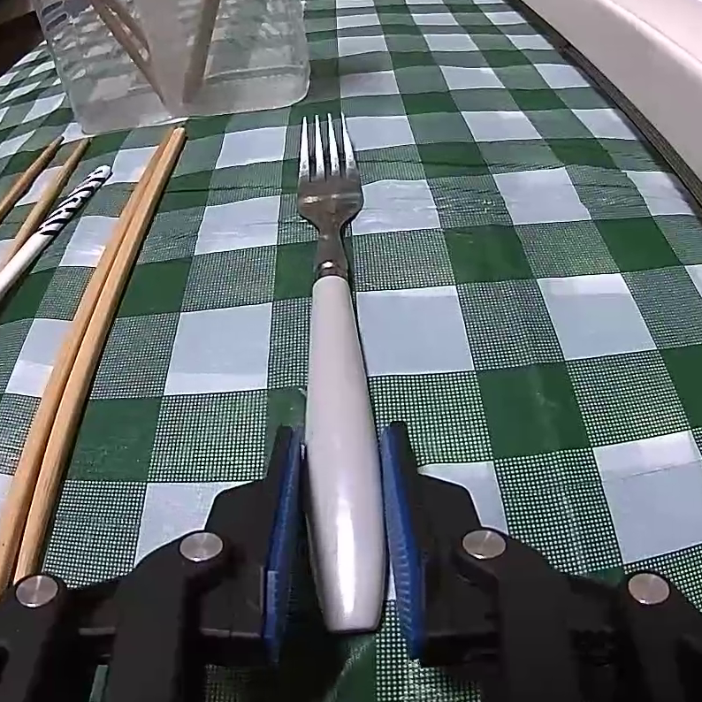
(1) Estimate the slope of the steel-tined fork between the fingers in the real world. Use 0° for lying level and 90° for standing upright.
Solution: 3°.
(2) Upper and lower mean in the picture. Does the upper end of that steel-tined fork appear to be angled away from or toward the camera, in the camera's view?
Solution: Away.
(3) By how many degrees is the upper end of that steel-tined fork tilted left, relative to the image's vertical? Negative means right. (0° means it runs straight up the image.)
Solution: 3
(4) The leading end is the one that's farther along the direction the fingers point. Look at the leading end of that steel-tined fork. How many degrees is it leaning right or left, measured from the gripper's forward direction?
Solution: 3° left.
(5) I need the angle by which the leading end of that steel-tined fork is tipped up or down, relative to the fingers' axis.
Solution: 29° up.
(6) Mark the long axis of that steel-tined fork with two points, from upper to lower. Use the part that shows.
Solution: (325,115) and (350,631)
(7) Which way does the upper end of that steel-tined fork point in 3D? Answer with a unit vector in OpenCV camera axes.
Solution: x=-0.06, y=-0.74, z=0.67
